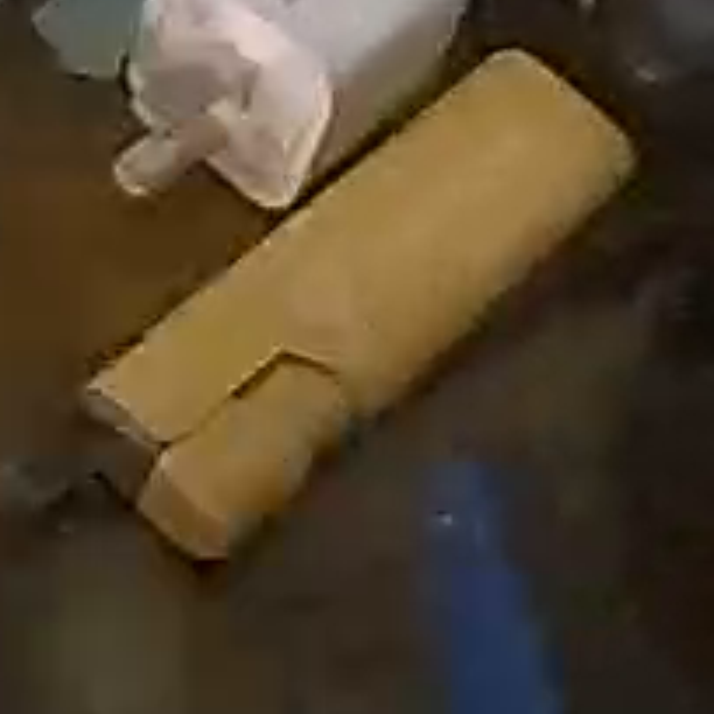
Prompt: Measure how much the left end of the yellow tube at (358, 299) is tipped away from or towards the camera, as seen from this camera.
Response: 36° towards

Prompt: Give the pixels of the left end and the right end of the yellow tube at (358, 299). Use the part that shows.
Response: (124, 502) and (589, 92)

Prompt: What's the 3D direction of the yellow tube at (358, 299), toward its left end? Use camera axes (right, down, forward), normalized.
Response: (-0.61, 0.55, -0.56)

